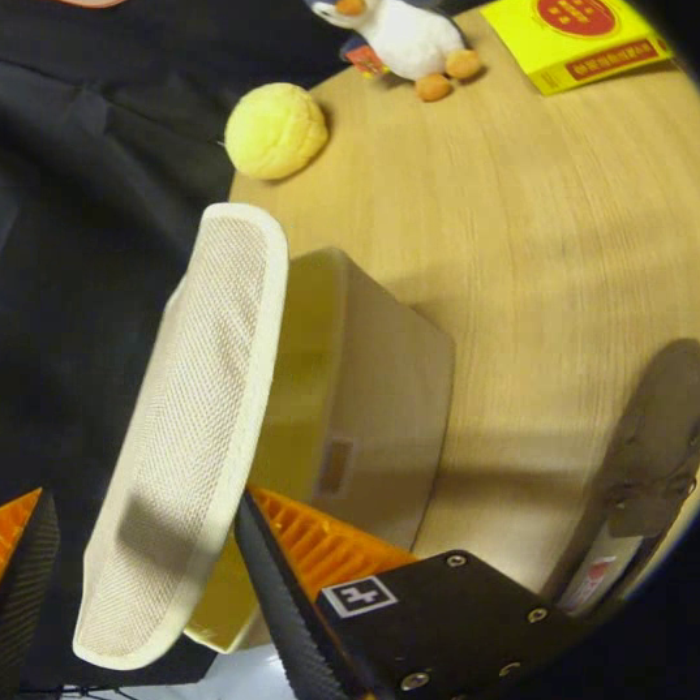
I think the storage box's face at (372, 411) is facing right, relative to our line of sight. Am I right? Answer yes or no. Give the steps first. Normal (right, down, forward): [0.84, -0.07, -0.55]
Result: yes
